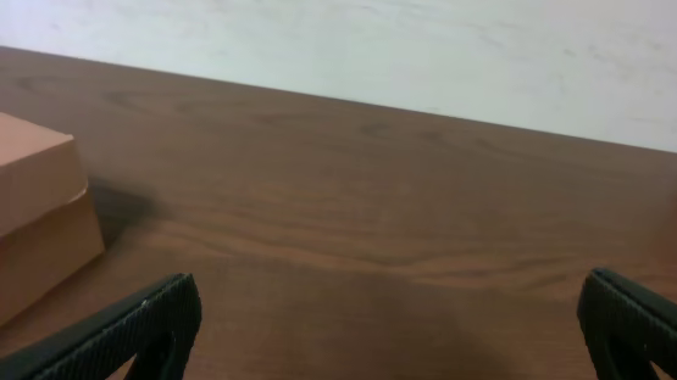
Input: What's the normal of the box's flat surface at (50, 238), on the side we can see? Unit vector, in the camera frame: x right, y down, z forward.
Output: x=0.91, y=0.36, z=-0.21
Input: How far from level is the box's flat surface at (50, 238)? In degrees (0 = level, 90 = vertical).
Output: 85°
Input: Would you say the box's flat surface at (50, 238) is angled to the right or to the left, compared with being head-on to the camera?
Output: right
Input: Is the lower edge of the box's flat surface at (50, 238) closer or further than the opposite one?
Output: further
